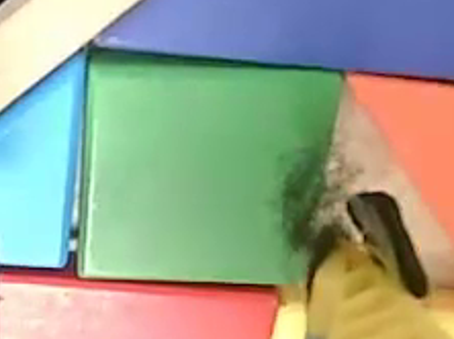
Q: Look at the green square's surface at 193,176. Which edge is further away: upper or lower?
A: the lower edge
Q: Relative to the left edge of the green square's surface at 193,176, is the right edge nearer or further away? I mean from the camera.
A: further away
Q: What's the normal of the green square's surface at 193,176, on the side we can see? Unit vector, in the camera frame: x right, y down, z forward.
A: [0.17, 0.49, -0.86]
